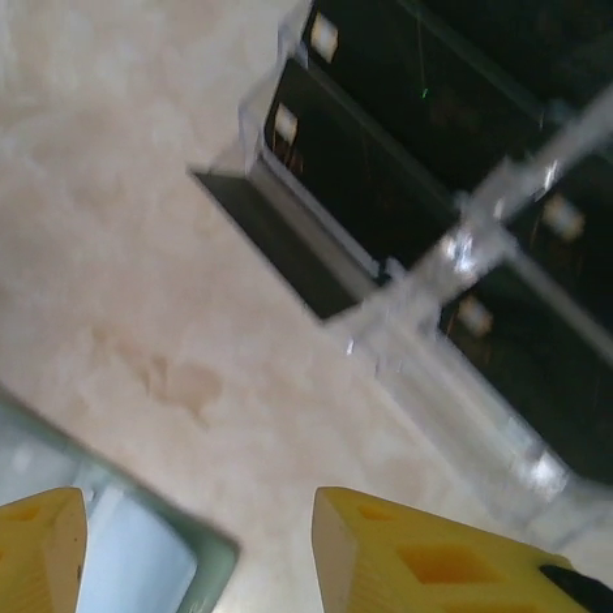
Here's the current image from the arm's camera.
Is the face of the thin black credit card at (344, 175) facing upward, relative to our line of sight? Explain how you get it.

Normal (right, down, forward): [-0.72, 0.51, -0.47]
Result: Nope.

